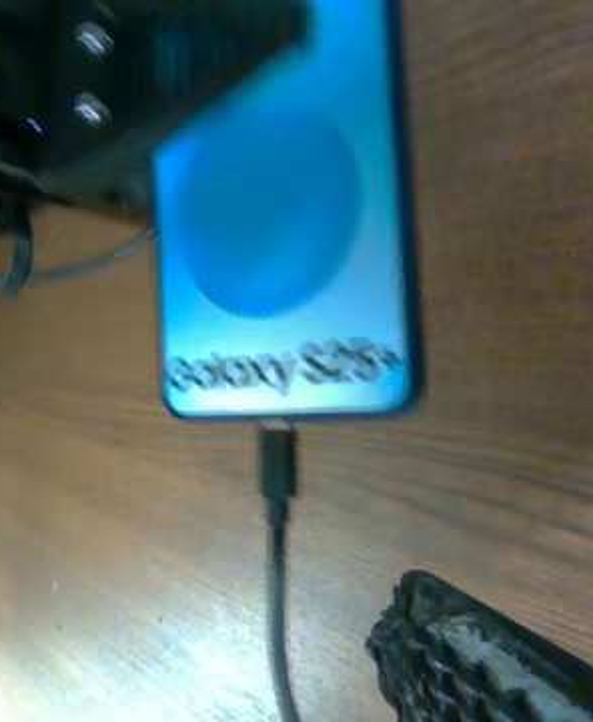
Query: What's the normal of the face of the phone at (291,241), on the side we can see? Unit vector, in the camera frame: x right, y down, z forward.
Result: (-0.45, -0.04, -0.89)
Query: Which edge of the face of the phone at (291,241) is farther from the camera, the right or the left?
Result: left
